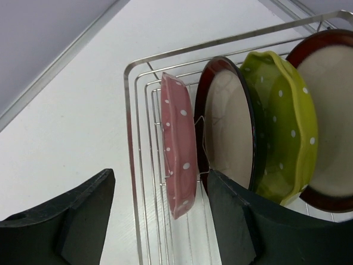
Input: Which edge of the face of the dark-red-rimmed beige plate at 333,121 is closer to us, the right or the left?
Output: Right.
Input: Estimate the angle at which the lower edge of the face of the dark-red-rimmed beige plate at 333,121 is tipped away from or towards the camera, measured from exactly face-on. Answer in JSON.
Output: {"direction": "away", "degrees": 1}
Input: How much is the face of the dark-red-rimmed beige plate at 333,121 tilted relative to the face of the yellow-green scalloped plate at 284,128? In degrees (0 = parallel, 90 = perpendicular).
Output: 8 deg.
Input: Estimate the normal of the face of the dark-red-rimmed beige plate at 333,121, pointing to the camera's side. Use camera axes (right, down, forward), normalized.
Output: (-0.99, 0.04, -0.16)
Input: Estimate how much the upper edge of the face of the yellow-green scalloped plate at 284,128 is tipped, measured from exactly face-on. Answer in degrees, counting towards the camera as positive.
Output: 7
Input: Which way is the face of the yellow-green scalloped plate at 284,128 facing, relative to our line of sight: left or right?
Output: Left.
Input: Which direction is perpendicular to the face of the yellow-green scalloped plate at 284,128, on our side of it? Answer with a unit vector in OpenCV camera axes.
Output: (-1.00, 0.06, -0.03)
